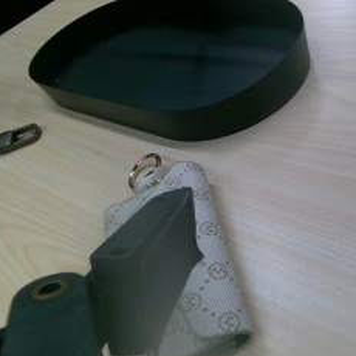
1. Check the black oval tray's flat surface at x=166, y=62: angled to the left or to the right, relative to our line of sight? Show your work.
Normal (right, down, forward): x=-0.48, y=-0.58, z=-0.65
Result: Left
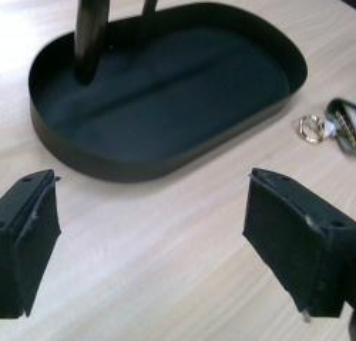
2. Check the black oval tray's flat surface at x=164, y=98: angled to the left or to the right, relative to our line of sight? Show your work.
Normal (right, down, forward): x=0.32, y=-0.52, z=-0.79
Result: Right
